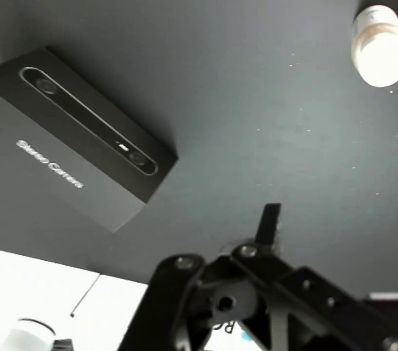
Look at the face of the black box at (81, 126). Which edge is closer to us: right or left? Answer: Left
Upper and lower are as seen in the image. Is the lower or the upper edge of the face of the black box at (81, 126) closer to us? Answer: Lower
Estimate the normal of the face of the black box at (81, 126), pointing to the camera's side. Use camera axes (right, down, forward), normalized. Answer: [0.60, -0.50, -0.62]
